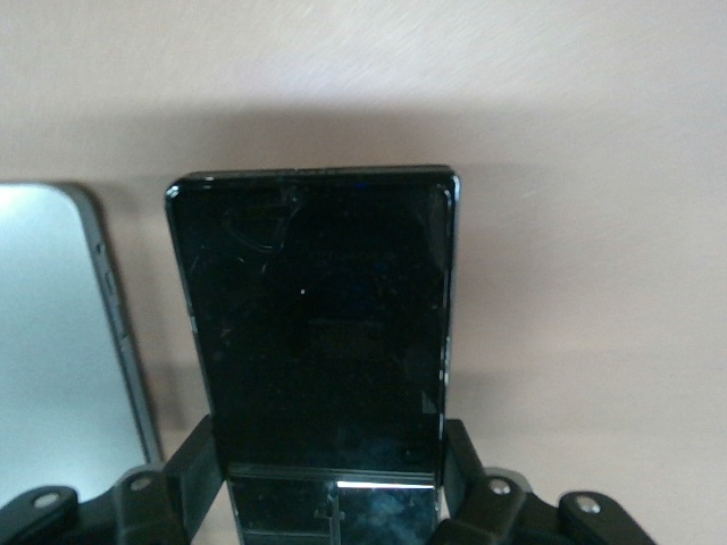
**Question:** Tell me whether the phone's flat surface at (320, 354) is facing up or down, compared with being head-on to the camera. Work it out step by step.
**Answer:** Normal (right, down, forward): [-0.04, 0.38, -0.92]
Result: down

